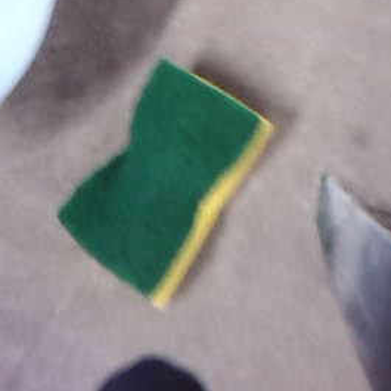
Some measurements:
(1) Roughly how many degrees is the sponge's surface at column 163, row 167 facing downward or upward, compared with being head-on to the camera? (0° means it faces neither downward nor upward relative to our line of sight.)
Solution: 9 degrees up
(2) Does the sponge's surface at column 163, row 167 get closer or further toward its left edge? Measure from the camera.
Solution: further
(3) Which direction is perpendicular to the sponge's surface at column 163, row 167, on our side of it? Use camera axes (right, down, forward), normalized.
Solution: [-0.28, -0.11, -0.95]
